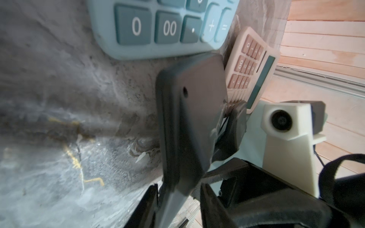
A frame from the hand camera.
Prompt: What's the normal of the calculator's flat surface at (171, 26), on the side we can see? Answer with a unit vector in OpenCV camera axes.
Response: [0.69, 0.52, -0.50]

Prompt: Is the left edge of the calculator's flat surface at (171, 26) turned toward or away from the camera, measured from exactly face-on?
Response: Toward the camera

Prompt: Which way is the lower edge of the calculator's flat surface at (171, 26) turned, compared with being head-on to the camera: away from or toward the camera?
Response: Away from the camera

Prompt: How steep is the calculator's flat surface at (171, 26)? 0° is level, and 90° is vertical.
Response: 5°

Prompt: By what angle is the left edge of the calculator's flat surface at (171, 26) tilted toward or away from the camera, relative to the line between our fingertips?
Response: 43° toward the camera

